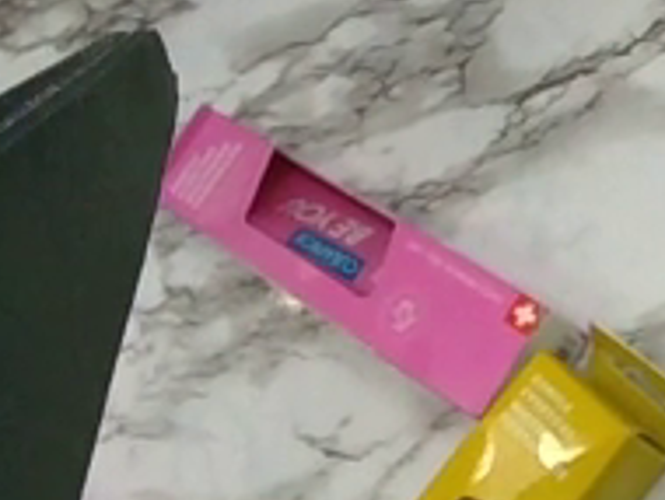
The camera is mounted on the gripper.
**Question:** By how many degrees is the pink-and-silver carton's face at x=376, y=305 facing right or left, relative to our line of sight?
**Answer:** left by 33 deg

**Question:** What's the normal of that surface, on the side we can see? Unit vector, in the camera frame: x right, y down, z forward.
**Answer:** (-0.54, -0.33, -0.77)

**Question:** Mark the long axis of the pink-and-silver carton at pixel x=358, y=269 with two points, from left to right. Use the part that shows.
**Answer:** x=171, y=148 and x=546, y=388

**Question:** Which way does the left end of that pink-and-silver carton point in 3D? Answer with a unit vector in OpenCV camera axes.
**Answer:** (-0.63, -0.41, 0.66)

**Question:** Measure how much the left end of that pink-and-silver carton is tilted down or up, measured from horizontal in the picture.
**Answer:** up by 33 deg

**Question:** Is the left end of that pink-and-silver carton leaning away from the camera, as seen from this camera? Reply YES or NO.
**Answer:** YES

